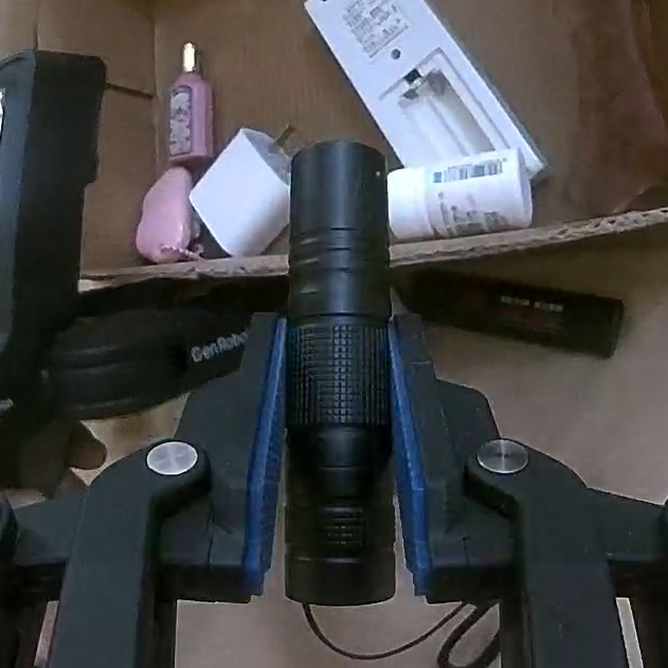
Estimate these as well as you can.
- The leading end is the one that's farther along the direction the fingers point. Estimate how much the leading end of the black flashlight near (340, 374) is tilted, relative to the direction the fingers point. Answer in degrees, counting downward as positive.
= -52
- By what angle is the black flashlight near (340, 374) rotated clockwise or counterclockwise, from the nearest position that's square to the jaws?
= 1° CW
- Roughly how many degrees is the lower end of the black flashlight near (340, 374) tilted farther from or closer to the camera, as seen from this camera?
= 6° closer
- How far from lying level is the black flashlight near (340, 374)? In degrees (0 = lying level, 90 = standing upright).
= 3°
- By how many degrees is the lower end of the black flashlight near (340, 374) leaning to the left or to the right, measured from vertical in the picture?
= 1° left
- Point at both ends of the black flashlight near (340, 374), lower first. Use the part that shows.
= (335, 604) and (344, 140)
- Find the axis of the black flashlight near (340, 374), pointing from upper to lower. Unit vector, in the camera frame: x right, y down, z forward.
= x=-0.02, y=0.99, z=-0.15
